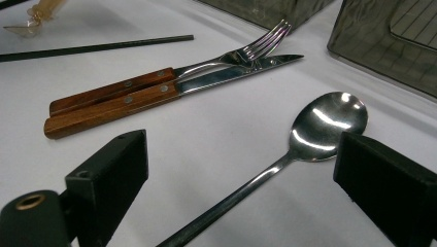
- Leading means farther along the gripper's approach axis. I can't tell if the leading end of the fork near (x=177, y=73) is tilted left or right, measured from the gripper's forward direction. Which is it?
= right
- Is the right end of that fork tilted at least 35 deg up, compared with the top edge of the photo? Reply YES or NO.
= NO
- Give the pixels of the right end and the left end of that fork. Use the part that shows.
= (x=293, y=40) and (x=47, y=110)
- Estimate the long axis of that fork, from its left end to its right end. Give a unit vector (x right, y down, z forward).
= x=0.93, y=-0.31, z=0.19
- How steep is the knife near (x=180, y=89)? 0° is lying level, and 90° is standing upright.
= 2 deg
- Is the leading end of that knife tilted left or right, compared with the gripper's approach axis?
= right
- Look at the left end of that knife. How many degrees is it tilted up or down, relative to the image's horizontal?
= down by 17 deg
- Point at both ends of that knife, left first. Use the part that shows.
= (x=43, y=131) and (x=301, y=53)
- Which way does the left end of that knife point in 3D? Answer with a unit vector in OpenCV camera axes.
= x=-0.93, y=0.31, z=-0.17
